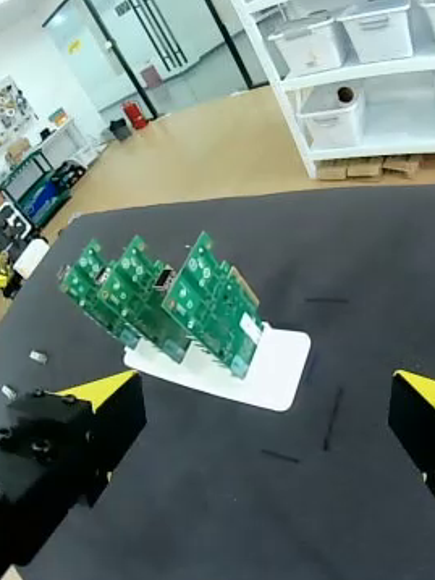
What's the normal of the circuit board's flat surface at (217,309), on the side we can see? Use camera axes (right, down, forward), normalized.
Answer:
x=0.79, y=0.09, z=-0.61
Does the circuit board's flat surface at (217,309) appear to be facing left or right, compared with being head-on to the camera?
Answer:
Right.
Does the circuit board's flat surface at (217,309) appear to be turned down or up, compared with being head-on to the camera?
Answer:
Down.
